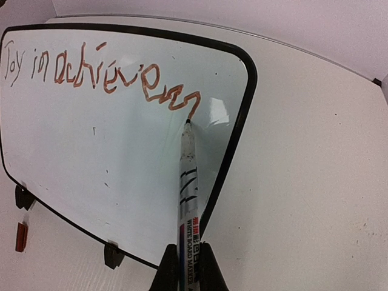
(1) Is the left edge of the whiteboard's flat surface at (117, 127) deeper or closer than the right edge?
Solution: Deeper.
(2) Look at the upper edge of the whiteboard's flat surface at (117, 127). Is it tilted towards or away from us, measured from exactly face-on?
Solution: Towards us.
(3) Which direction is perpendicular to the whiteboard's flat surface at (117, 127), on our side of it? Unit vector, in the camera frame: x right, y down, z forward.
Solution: x=-0.23, y=0.31, z=-0.92
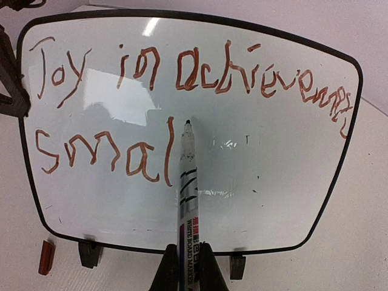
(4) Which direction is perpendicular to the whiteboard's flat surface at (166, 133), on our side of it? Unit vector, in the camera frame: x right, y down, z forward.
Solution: x=0.06, y=0.34, z=-0.94
